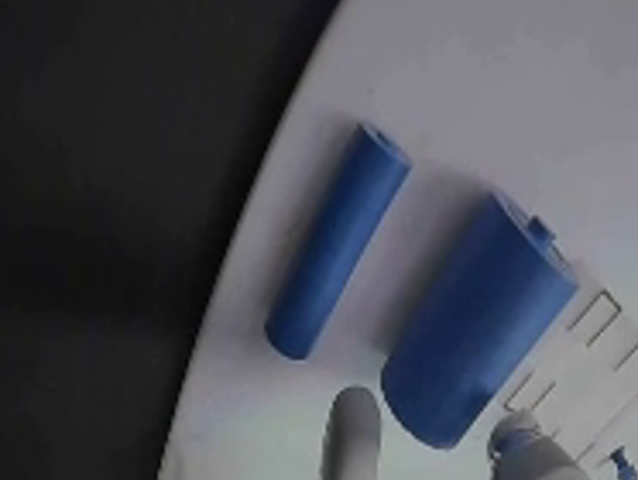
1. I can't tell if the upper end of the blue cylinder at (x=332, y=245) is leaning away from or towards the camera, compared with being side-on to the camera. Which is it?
Towards.
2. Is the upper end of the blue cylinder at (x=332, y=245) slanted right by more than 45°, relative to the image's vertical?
No.
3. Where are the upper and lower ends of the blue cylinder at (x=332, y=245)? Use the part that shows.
(x=390, y=142) and (x=279, y=351)
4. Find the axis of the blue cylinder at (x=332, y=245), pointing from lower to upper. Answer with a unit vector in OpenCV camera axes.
x=0.50, y=-0.81, z=-0.29
